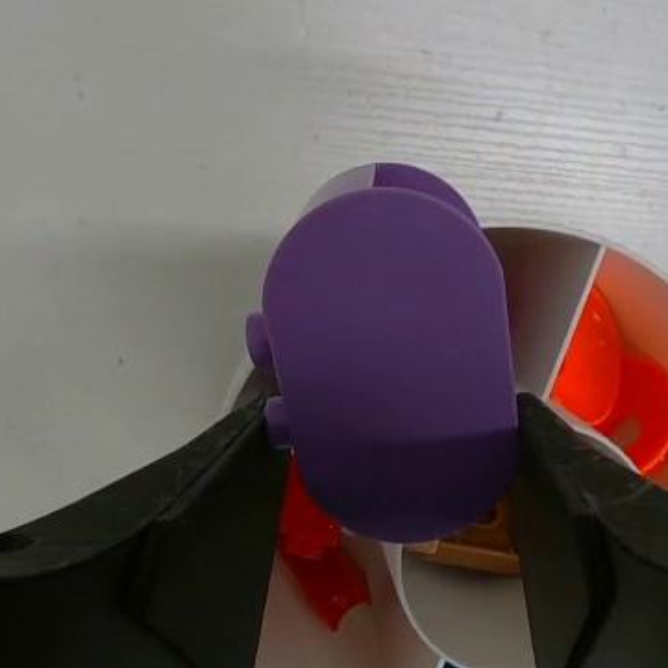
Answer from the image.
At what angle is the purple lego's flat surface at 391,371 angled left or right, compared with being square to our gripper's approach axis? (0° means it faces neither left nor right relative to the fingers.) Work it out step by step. Normal (right, down, forward): x=-0.10, y=0.26, z=-0.96
Fingers: x=0.07, y=-0.78, z=0.62
Result: right by 2°
